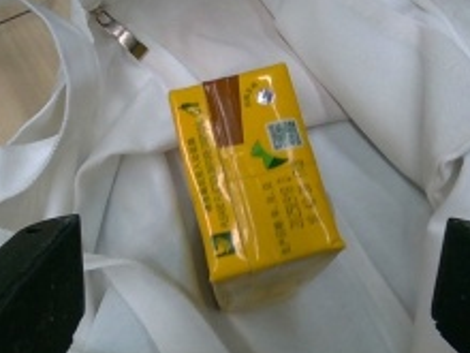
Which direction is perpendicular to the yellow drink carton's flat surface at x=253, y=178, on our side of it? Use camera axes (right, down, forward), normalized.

x=0.00, y=-0.35, z=-0.94

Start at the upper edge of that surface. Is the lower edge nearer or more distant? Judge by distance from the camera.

nearer

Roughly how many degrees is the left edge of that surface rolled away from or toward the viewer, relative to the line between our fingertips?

3° away from the viewer

